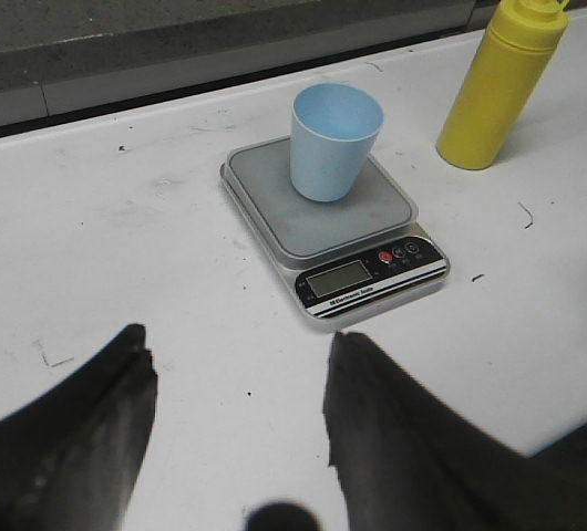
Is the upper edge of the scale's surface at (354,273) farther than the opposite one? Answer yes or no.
yes
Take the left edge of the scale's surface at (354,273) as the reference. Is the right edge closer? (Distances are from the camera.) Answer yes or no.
no
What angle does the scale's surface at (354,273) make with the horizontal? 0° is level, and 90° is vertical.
7°
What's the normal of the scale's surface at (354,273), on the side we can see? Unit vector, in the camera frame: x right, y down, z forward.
[0.20, -0.52, -0.83]
